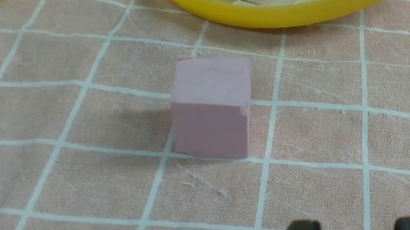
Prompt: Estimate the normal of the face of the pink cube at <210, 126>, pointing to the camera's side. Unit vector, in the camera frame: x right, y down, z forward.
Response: x=-0.15, y=0.69, z=-0.71

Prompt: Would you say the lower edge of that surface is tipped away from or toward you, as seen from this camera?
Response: Away.

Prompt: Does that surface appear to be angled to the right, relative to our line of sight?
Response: Nope.

